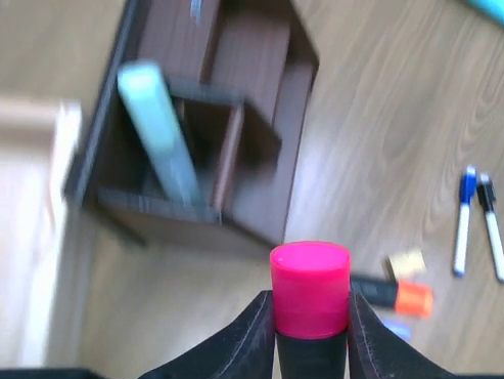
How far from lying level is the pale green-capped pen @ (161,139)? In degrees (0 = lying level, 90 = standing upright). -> 60°
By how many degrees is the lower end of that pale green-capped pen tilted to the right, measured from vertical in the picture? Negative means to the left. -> 21
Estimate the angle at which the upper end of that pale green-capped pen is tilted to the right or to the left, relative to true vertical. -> right by 8°
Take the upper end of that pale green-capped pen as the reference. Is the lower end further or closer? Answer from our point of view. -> further
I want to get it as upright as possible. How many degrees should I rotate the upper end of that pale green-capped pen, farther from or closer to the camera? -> turn it closer to the camera by 29°
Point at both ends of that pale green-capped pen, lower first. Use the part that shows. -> (187,209) and (132,61)
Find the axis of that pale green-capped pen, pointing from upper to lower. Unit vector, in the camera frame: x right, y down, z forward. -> [0.13, 0.73, 0.67]
